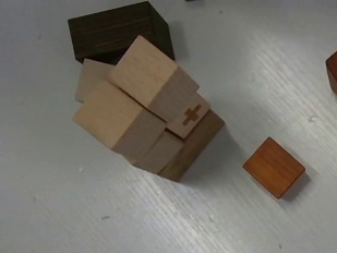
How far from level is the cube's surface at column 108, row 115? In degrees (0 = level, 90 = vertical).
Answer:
3 degrees.
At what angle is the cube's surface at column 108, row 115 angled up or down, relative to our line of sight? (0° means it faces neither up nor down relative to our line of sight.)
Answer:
Up by 22 degrees.
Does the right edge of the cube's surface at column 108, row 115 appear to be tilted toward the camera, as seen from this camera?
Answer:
Yes.
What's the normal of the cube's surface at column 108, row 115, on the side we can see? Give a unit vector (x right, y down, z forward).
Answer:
[-0.45, -0.30, -0.84]
